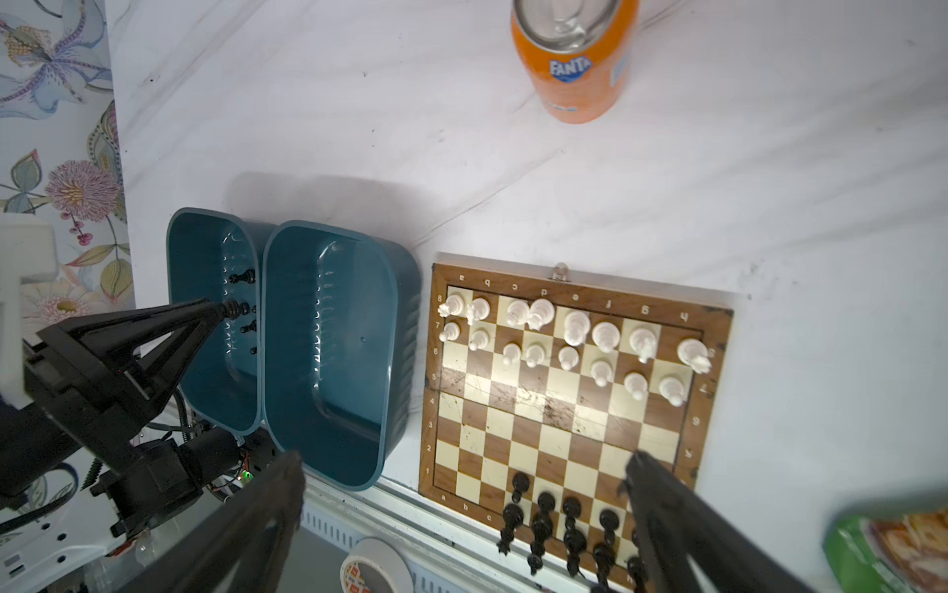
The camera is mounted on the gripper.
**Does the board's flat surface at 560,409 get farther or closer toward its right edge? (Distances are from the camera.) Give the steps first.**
Normal (right, down, forward): [-0.37, 0.17, -0.91]
Result: Closer

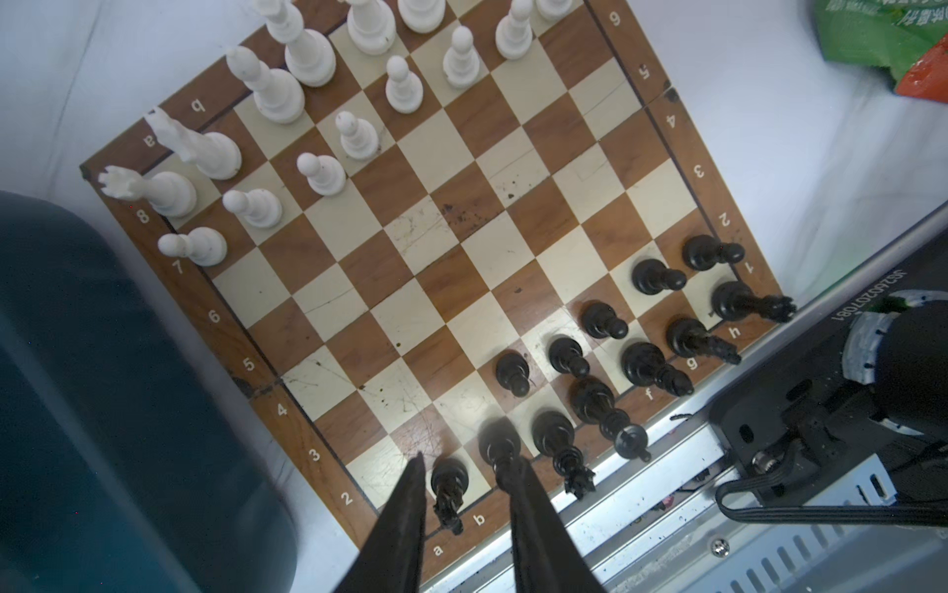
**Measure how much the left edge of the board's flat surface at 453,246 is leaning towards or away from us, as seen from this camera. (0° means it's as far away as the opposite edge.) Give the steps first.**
Normal (right, down, forward): [0.06, 0.11, -0.99]
Result: 0 degrees

